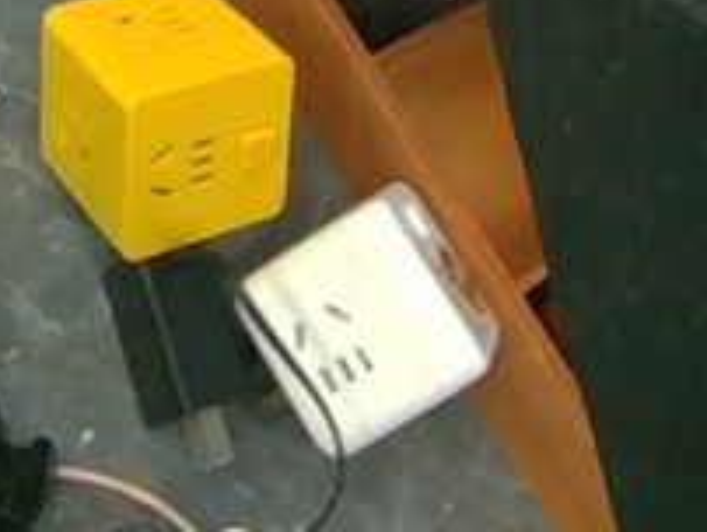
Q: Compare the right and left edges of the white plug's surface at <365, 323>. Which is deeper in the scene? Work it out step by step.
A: Normal (right, down, forward): (-0.15, 0.10, -0.98)
Result: The left edge.
